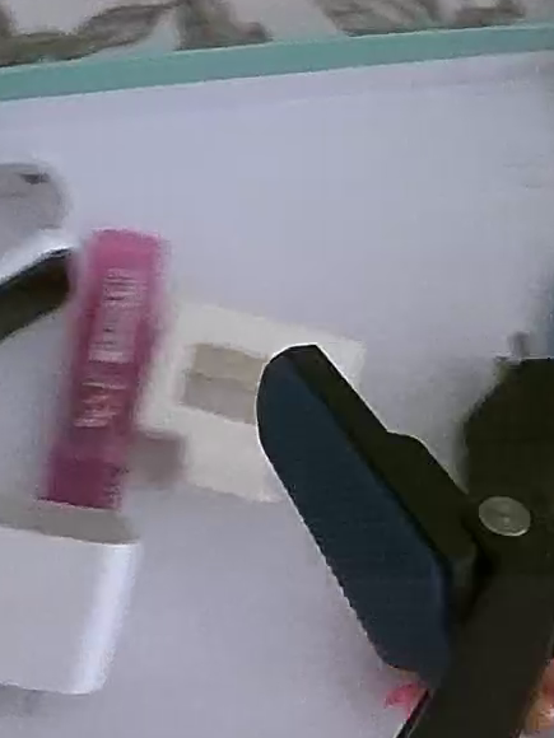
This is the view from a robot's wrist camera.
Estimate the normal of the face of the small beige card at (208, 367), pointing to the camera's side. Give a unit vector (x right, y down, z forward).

[0.30, 0.08, -0.95]

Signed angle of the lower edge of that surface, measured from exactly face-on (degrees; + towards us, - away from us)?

-5

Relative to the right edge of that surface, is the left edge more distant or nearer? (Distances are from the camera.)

Nearer

